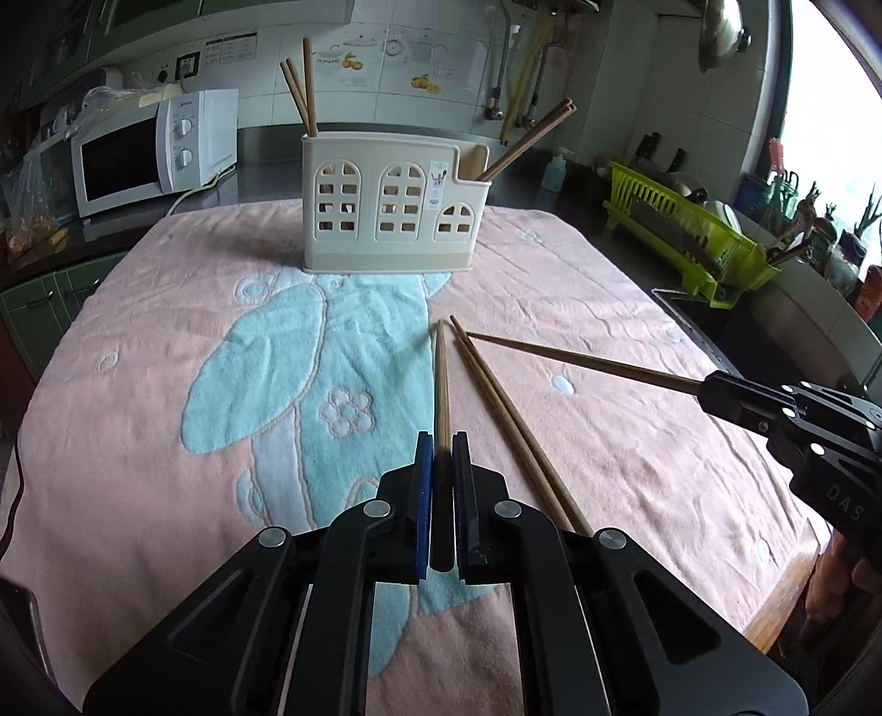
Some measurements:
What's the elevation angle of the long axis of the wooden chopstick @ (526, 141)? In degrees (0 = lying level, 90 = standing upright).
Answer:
58°
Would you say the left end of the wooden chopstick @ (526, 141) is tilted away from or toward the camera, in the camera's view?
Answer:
Away
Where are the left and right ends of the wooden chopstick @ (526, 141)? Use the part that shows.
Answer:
(480, 184) and (573, 102)
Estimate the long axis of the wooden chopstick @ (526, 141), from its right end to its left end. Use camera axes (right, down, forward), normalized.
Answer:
x=-0.60, y=0.39, z=0.70
